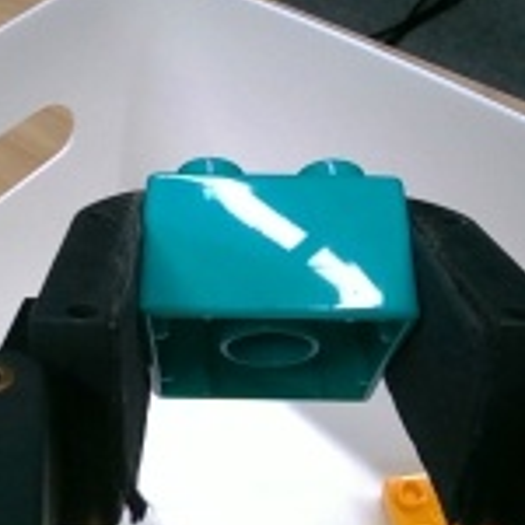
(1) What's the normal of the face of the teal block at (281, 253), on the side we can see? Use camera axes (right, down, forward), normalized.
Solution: (0.00, -0.40, -0.92)
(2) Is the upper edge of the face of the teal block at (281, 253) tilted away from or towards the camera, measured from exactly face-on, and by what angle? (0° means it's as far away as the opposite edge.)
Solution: 24 deg away
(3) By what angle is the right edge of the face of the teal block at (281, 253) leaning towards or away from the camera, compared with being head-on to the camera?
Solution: 1 deg away
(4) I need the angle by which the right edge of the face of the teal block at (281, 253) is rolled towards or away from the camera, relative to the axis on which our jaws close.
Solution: 4 deg towards
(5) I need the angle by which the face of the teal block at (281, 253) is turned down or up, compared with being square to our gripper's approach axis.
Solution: 44 deg up
